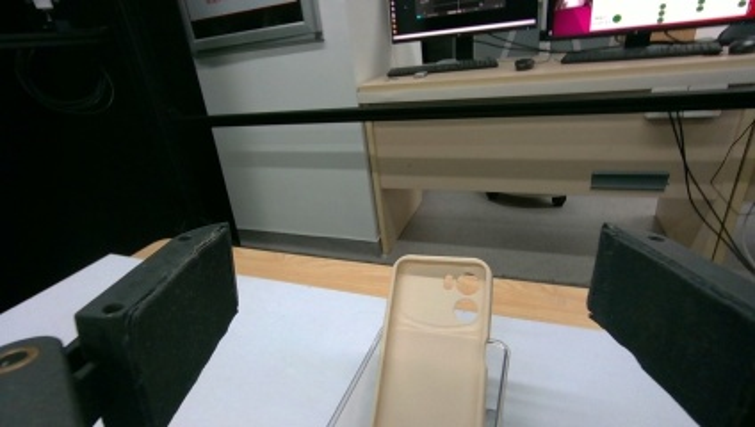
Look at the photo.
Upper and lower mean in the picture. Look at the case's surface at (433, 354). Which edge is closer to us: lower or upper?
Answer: Lower.
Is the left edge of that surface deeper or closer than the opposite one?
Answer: Deeper.
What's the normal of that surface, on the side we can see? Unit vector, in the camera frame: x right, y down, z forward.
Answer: x=-0.28, y=-0.47, z=-0.84
